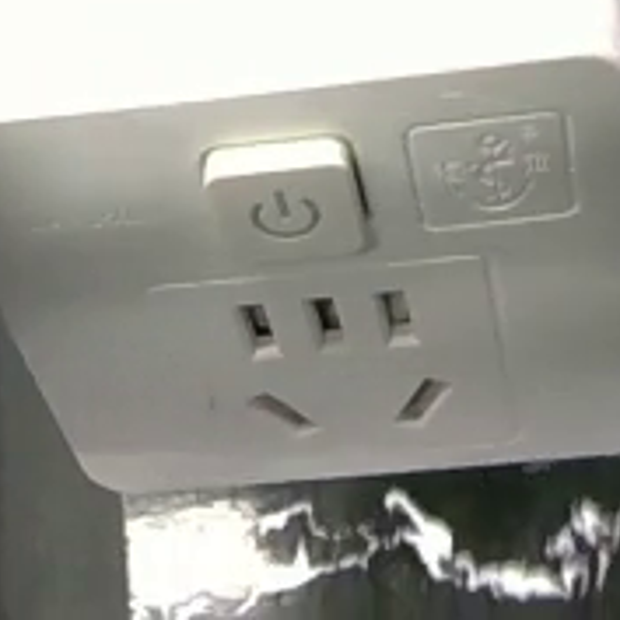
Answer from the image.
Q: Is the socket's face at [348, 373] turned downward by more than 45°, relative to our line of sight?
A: yes
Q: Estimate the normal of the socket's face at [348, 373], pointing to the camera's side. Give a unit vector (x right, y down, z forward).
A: (-0.02, 0.81, -0.58)
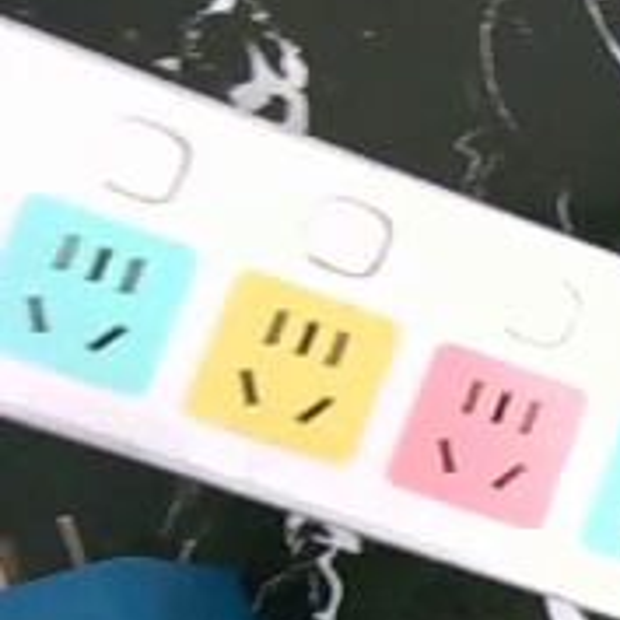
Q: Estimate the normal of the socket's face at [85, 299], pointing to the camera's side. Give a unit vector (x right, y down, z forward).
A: (-0.27, -0.20, -0.94)
